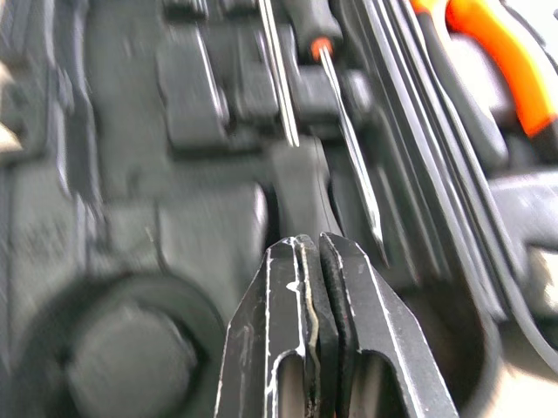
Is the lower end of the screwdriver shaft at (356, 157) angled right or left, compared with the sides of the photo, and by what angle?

16 deg right

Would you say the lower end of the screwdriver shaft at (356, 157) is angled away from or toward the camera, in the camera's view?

toward the camera

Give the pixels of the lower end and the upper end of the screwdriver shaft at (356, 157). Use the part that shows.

(387, 264) and (323, 47)

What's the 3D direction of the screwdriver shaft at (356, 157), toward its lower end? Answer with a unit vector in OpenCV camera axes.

(0.20, 0.94, -0.27)

